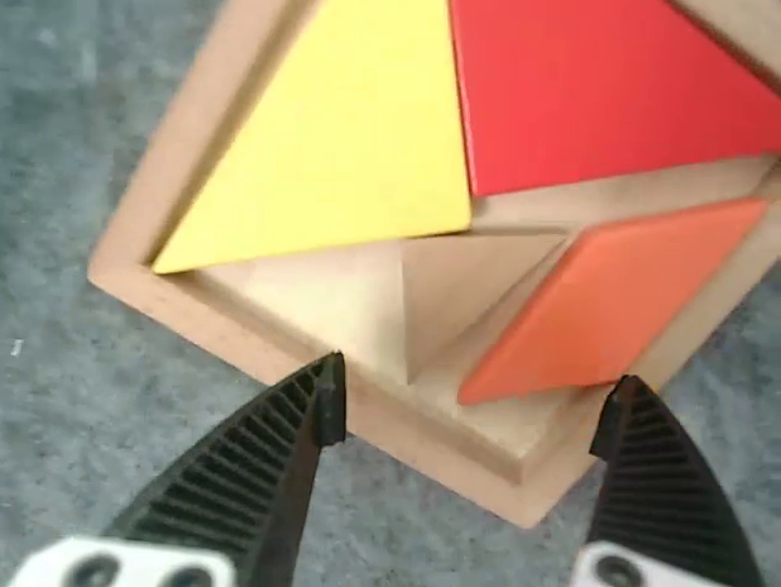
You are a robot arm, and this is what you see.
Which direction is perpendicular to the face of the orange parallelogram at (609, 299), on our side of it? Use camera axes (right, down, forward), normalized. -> (-0.01, 0.35, -0.94)
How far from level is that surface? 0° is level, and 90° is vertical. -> 3 degrees
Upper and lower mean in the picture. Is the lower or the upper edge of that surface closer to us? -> upper
